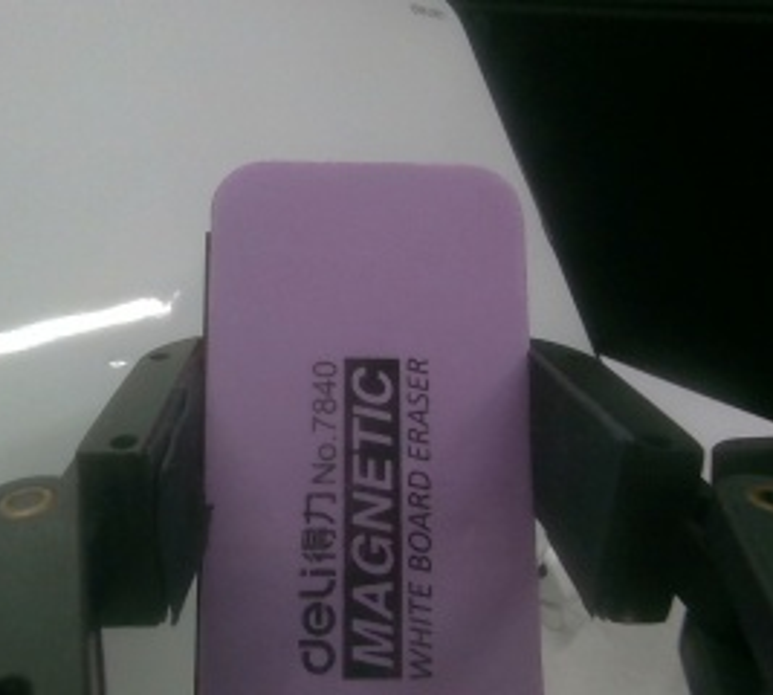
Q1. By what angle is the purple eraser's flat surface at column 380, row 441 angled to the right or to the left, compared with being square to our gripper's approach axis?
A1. Right by 1°

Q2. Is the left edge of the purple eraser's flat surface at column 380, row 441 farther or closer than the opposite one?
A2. Closer

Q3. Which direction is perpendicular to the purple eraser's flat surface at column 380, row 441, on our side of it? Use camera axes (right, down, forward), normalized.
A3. (0.15, -0.14, -0.98)

